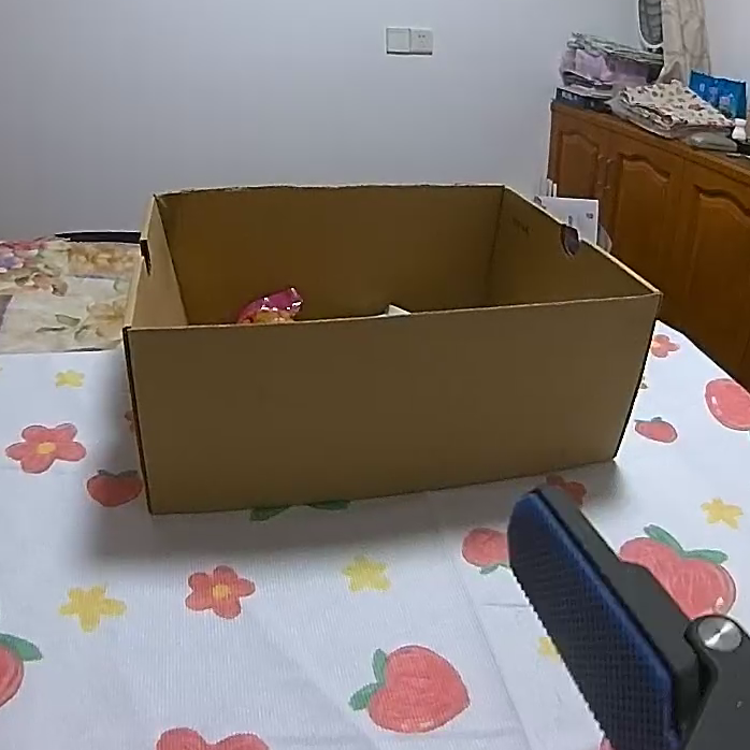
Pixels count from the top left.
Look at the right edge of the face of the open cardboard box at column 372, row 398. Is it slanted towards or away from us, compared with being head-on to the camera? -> away
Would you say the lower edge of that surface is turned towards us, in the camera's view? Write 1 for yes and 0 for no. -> 0
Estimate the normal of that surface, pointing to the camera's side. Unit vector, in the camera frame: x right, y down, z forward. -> [0.25, 0.55, -0.80]
